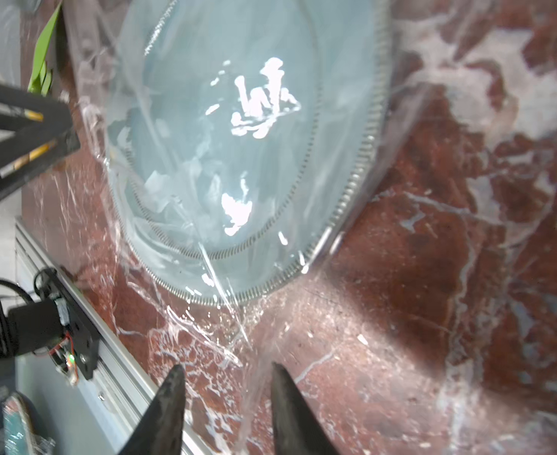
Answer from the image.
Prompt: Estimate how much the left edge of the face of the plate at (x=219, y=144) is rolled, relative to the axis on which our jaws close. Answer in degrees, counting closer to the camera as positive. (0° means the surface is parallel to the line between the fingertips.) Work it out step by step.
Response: Normal (right, down, forward): (-0.45, 0.05, -0.89)
Line between the fingertips: (0.98, 0.01, 0.20)
Result: -38

